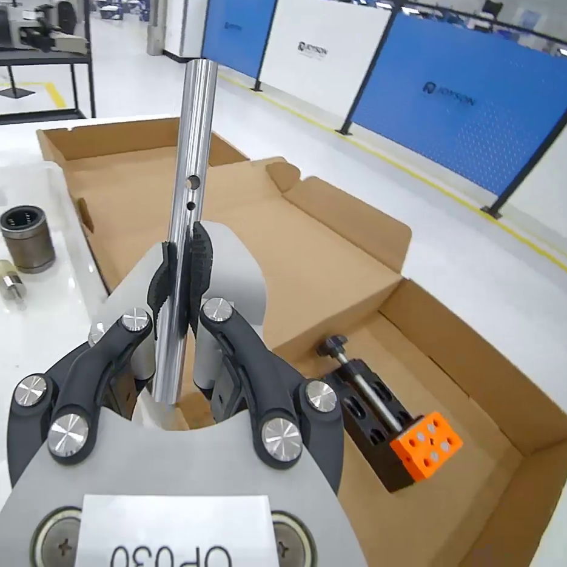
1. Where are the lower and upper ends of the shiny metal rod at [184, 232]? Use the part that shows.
[163, 404] and [204, 59]
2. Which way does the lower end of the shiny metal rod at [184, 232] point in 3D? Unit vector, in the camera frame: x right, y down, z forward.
x=-0.15, y=0.97, z=0.17
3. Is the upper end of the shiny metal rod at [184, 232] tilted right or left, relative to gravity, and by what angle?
left by 1°
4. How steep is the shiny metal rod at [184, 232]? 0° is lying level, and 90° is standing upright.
51°
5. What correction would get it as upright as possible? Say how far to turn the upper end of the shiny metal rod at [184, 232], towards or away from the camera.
turn it towards the camera by 39°
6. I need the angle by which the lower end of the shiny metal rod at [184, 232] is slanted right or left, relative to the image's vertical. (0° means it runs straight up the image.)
left by 7°
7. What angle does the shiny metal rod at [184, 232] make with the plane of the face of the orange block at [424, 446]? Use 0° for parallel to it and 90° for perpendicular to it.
51°
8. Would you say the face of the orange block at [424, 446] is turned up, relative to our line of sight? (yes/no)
yes
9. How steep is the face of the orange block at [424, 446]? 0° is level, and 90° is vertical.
1°
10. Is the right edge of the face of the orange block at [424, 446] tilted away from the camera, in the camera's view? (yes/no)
yes
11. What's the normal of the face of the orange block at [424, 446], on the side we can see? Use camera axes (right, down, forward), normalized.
x=0.34, y=-0.62, z=-0.71
